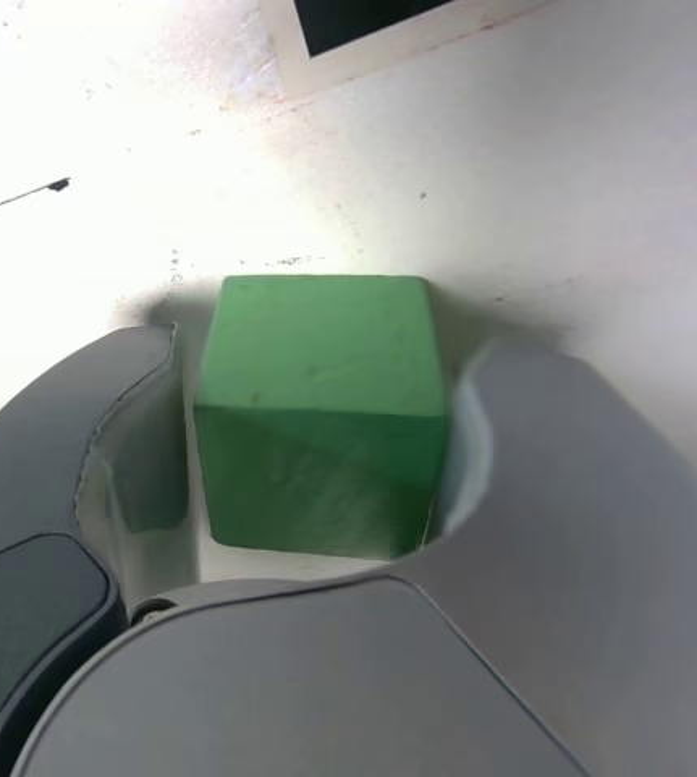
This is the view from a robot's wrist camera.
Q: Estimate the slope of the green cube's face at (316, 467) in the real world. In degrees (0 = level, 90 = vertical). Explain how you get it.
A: Normal (right, down, forward): [0.01, 0.59, -0.81]
Up: [0.01, 0.67, -0.75]
Result: 6°
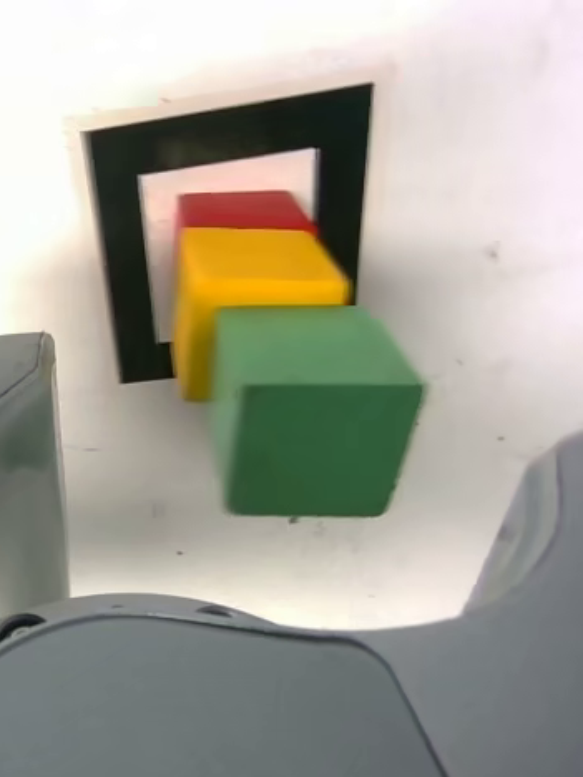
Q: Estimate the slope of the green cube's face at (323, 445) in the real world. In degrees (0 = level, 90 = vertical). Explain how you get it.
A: Normal (right, down, forward): [0.18, 0.50, -0.85]
Up: [0.22, 0.54, -0.81]
Result: 4°
